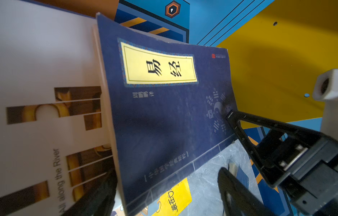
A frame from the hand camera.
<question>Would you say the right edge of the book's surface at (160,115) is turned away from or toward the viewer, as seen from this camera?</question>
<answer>away</answer>
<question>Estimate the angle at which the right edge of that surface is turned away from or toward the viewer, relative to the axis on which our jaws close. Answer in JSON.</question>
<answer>{"direction": "away", "degrees": 36}</answer>
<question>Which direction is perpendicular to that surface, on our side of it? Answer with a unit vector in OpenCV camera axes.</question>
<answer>x=0.59, y=-0.14, z=-0.79</answer>
